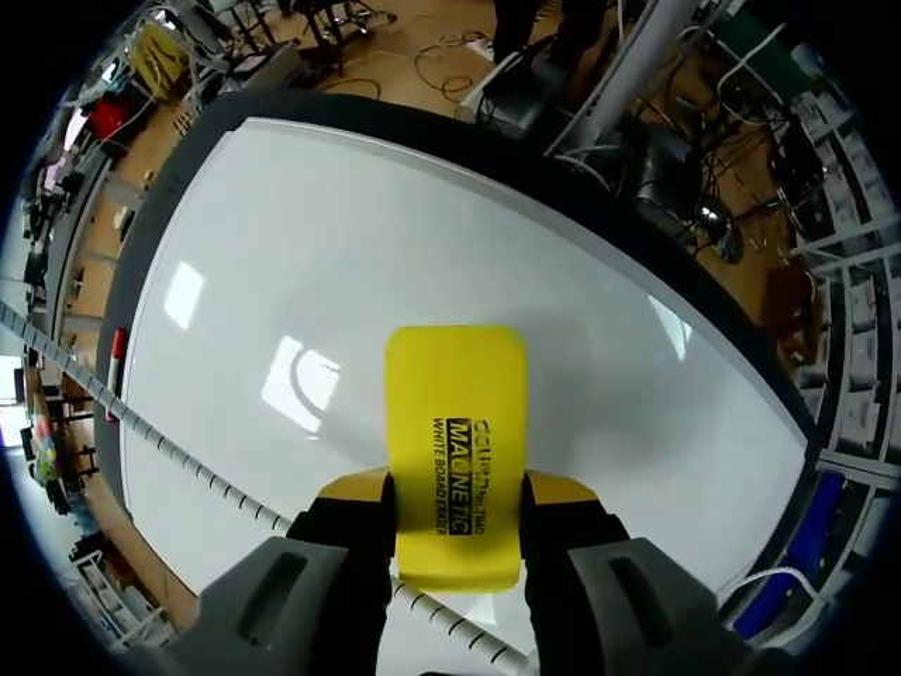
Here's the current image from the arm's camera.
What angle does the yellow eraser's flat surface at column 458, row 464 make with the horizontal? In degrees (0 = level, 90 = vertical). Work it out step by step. Normal (right, down, forward): [-0.02, -0.13, -0.99]
Up: [-0.03, -0.06, -1.00]
Result: 4°
